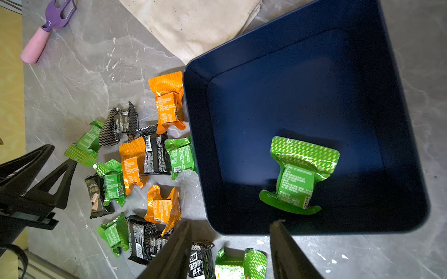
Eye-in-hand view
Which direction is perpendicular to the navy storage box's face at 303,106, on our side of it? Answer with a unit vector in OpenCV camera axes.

[-0.37, 0.01, -0.93]

